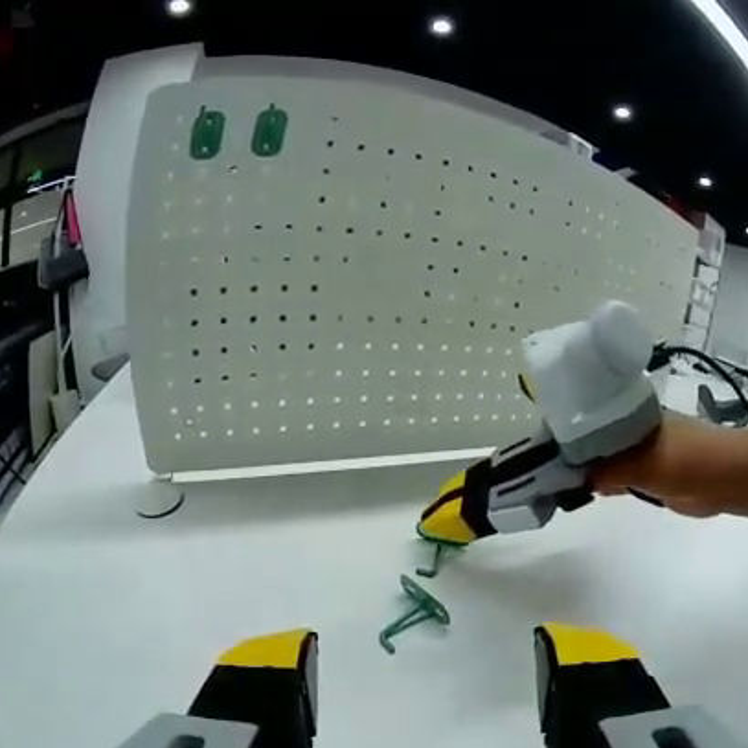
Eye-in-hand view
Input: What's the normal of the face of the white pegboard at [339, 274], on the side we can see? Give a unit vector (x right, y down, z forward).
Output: x=0.27, y=0.30, z=-0.91
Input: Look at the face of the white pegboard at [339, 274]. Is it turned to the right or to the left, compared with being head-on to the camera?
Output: Right
